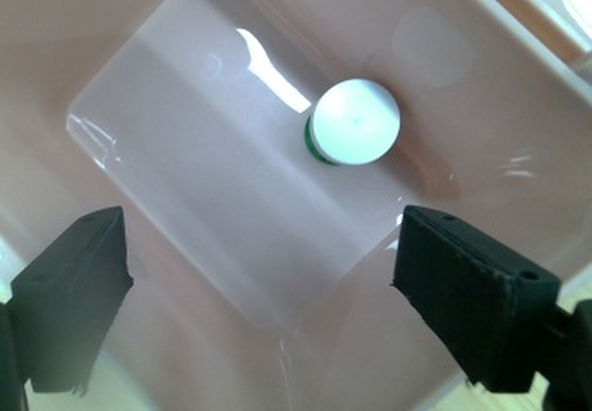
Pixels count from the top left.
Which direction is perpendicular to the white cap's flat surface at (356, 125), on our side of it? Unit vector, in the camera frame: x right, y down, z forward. x=0.07, y=0.04, z=-1.00
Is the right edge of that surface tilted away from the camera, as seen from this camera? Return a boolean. True
